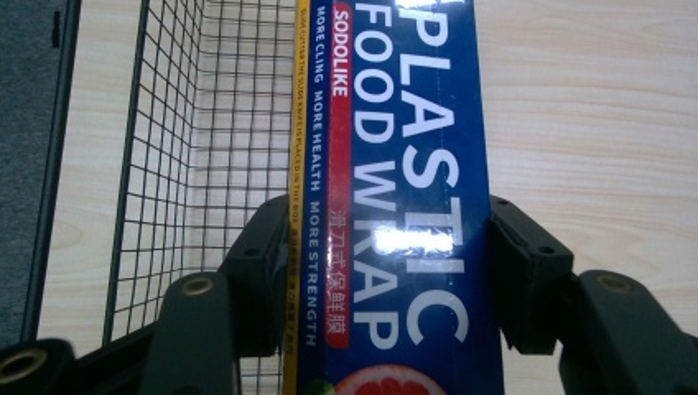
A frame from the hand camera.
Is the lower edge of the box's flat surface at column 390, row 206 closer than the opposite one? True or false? true
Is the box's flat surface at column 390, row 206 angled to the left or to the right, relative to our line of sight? right
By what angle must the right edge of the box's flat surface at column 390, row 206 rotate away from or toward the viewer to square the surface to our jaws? turn it toward the viewer by 6 degrees
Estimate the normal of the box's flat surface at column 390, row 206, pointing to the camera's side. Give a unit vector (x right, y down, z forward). x=0.10, y=-0.25, z=-0.96
